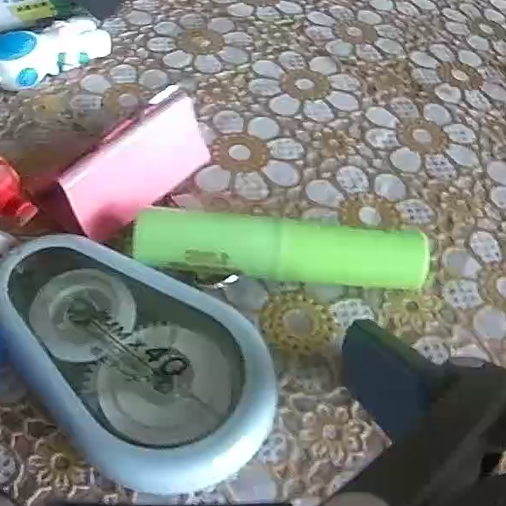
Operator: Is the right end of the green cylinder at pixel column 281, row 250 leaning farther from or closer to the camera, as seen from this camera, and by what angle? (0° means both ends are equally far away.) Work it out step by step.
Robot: Ends: right column 429, row 266; left column 133, row 233
Axis, left to right (right, down, forward): x=0.99, y=0.12, z=0.08
Result: farther from the camera by 8 degrees
